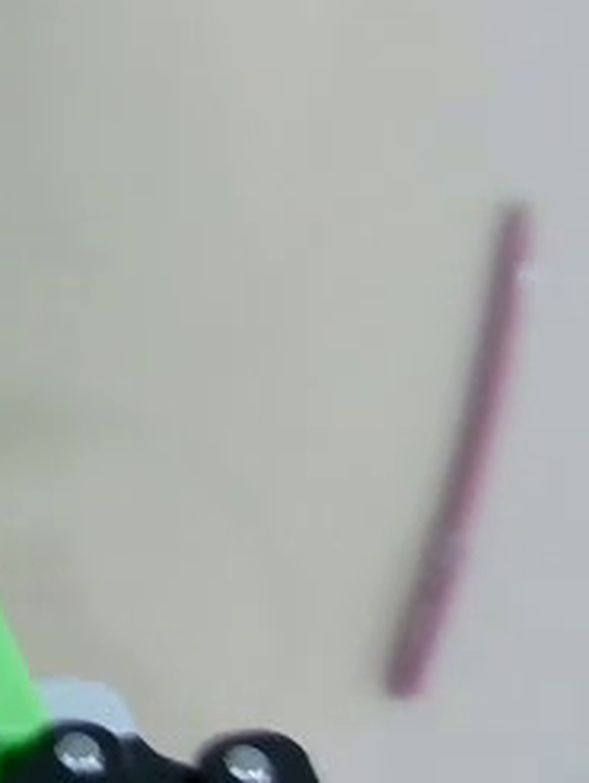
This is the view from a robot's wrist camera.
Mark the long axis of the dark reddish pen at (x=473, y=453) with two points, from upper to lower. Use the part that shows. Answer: (x=520, y=204) and (x=399, y=696)
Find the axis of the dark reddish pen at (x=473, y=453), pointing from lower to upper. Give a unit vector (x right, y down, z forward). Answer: x=0.26, y=-0.96, z=0.13
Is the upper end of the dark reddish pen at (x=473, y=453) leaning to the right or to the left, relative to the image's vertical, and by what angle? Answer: To the right by 14°.
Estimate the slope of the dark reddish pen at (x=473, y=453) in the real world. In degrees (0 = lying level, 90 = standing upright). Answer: 1°.
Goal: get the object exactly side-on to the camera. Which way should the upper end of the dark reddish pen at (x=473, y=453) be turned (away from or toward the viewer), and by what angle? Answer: Turn it toward the viewer by 7°.
